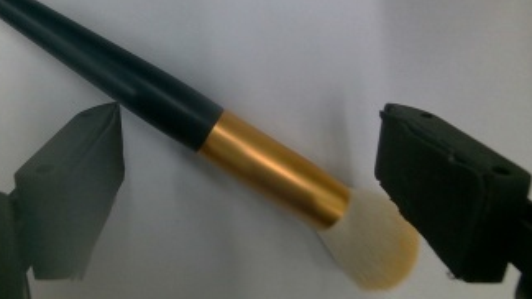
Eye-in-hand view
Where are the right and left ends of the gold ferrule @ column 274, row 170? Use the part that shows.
column 342, row 215 and column 212, row 129
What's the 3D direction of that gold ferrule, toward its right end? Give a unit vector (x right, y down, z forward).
[0.83, 0.54, 0.15]
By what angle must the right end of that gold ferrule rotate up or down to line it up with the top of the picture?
Turn it up by 33 degrees.
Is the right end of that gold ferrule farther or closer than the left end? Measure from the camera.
Farther.
